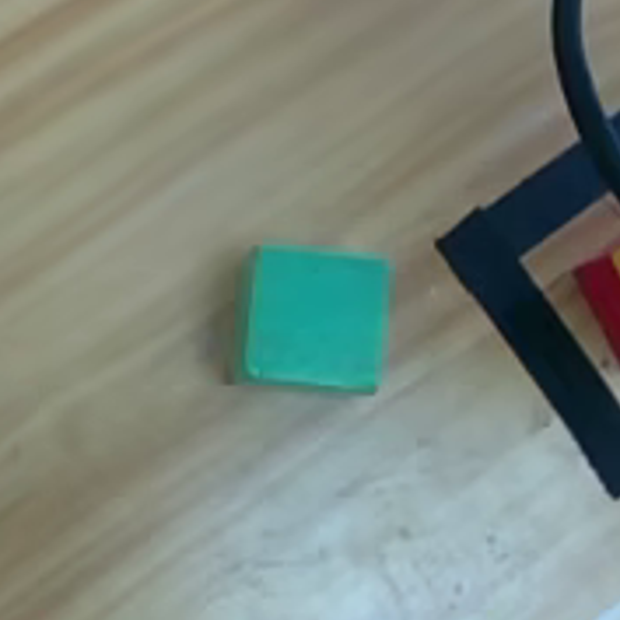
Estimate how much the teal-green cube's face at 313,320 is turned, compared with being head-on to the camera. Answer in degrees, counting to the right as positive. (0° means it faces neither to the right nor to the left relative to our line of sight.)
9
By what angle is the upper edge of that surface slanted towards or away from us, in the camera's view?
6° away from us
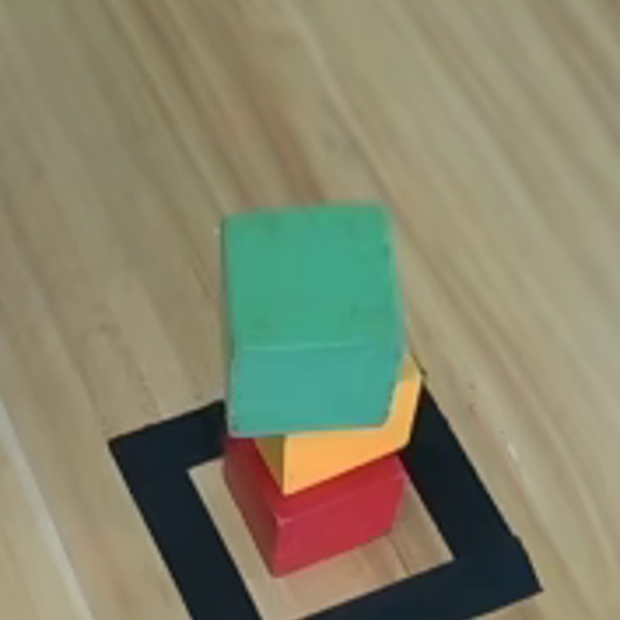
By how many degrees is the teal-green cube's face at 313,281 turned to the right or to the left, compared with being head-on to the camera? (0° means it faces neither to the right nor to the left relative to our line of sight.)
3° to the right
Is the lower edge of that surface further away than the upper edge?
No
